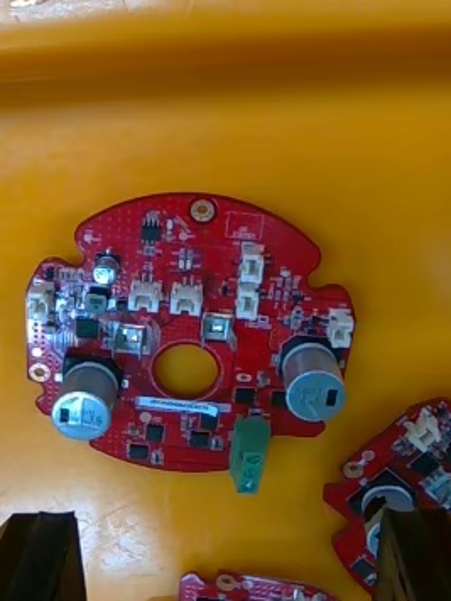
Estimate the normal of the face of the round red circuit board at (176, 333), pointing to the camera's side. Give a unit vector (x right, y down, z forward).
x=0.01, y=0.45, z=-0.89
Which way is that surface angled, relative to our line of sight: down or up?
down
